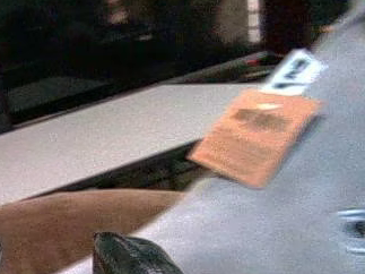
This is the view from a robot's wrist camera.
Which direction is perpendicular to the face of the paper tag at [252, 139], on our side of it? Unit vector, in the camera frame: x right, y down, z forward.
[-0.40, -0.50, -0.77]

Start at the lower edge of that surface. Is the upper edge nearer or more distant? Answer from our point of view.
more distant

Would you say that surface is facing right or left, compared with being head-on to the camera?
left

